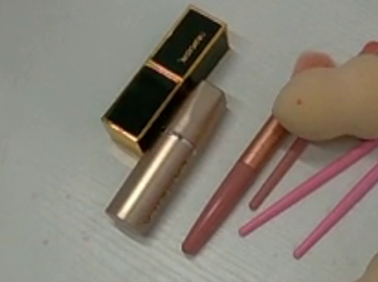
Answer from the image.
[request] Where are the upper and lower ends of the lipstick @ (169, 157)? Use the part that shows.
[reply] (220, 89) and (119, 225)
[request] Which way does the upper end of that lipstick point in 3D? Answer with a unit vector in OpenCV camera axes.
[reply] x=0.58, y=-0.78, z=0.25
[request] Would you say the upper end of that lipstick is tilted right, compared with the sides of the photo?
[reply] yes
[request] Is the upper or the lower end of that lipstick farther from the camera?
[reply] the upper end
